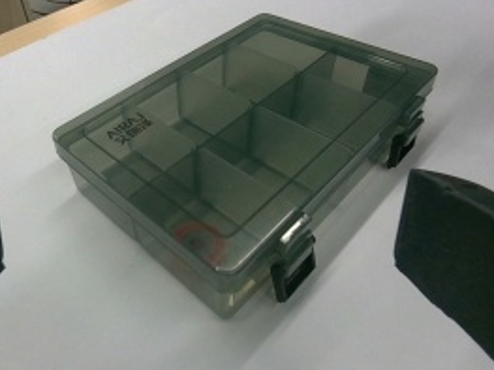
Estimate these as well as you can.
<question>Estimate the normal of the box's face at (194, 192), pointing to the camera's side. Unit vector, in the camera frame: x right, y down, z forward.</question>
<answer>(0.04, -0.68, -0.73)</answer>
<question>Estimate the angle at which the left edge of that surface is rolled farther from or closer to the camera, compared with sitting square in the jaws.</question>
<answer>6° farther</answer>
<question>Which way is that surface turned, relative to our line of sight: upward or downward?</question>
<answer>up</answer>
